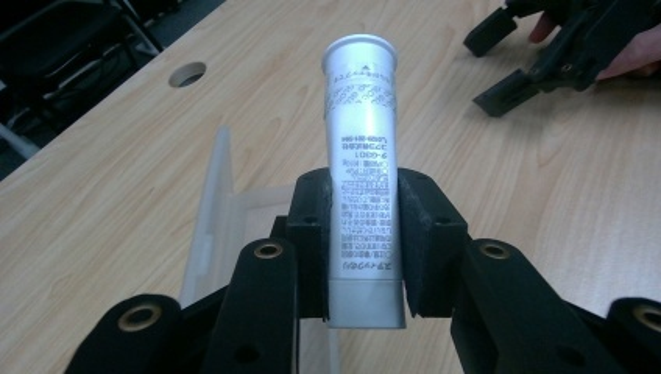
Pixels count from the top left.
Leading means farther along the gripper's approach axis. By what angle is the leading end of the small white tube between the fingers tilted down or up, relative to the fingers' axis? Up by 56°
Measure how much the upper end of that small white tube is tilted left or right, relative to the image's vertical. Left by 2°
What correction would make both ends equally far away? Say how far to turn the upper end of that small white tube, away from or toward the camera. Turn it toward the camera by 20°
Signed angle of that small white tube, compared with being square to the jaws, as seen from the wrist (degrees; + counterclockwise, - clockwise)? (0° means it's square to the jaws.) 1
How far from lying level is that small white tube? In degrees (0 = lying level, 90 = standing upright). 19°
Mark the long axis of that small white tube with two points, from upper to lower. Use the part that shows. 358,34 and 370,327
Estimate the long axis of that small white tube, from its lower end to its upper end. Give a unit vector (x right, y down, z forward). x=-0.01, y=-0.96, z=0.27
